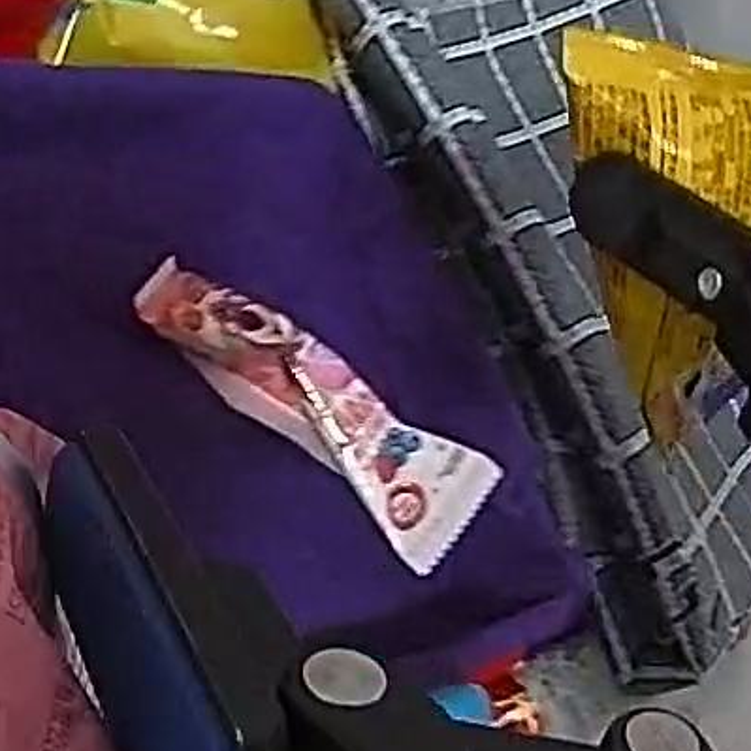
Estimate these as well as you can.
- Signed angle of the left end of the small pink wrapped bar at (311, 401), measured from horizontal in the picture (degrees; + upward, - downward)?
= 37
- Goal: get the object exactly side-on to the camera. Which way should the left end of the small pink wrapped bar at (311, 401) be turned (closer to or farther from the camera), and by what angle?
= Turn it 1 degree farther from the camera
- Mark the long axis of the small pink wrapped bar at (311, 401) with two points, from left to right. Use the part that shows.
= (146, 278) and (472, 525)
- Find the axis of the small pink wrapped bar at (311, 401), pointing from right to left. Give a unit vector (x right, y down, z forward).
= x=-0.81, y=-0.59, z=-0.05
